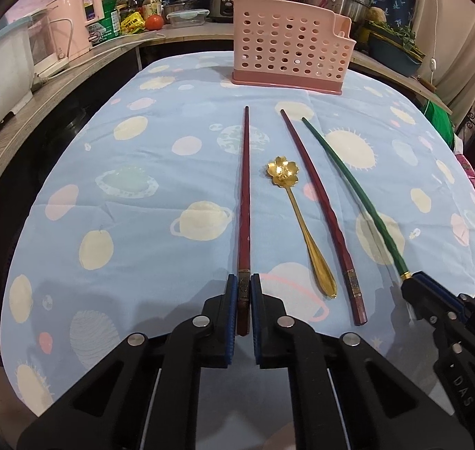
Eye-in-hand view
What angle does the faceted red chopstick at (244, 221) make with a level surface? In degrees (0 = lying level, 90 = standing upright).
2 deg.
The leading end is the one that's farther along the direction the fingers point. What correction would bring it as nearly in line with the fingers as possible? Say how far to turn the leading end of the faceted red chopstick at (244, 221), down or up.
Turn it 44 deg down.
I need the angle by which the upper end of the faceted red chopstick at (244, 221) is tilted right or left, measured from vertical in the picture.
1 deg right.
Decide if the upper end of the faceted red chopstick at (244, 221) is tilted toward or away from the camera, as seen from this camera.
Away from the camera.
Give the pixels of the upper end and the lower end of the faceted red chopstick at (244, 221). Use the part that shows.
(246, 106) and (242, 336)
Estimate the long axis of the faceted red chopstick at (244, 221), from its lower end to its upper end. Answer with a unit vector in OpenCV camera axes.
[0.03, -0.86, 0.51]
